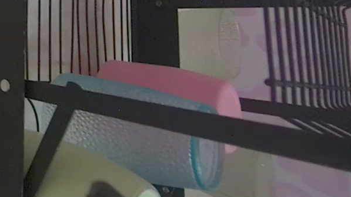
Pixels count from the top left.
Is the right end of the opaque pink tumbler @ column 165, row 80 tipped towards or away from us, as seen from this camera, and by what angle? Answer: Towards us by 24°.
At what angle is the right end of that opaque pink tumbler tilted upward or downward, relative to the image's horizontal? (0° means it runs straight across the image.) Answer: Downward by 14°.
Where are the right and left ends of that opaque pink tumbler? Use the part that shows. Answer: column 244, row 99 and column 99, row 64
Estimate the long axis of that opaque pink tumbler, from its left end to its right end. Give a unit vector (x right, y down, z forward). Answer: (0.90, 0.20, -0.39)
